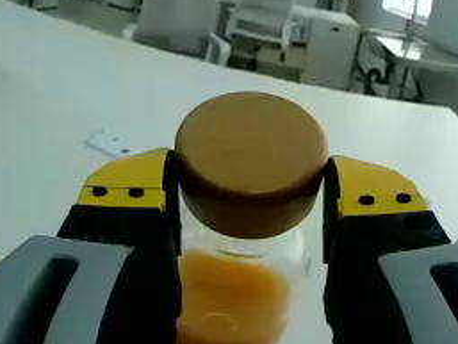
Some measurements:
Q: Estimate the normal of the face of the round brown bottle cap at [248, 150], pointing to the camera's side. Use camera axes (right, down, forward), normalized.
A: (0.01, -0.38, -0.92)
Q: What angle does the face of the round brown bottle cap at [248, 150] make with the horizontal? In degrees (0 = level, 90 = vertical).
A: 37 degrees
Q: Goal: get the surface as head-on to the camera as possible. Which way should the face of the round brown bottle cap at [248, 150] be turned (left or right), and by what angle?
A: Turn it 3 degrees left
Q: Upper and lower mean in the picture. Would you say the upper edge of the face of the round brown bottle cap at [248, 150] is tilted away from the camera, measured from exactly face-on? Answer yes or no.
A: Yes
